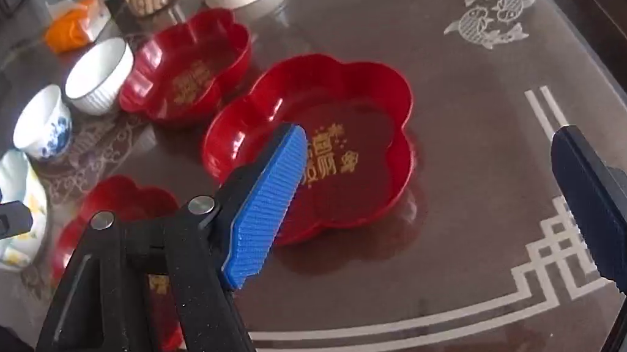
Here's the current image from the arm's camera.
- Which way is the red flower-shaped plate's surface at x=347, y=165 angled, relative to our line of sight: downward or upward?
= Upward.
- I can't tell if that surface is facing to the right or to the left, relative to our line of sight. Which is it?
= To the left.
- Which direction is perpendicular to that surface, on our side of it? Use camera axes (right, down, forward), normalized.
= [-0.36, -0.44, -0.82]
